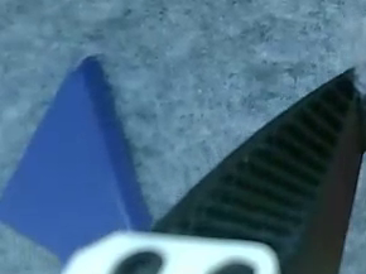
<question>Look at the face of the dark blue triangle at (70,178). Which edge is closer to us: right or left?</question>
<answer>right</answer>
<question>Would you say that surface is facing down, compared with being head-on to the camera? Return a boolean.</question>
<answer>true</answer>
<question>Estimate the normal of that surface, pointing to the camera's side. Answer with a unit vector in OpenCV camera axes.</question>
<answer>(-0.33, 0.33, -0.88)</answer>
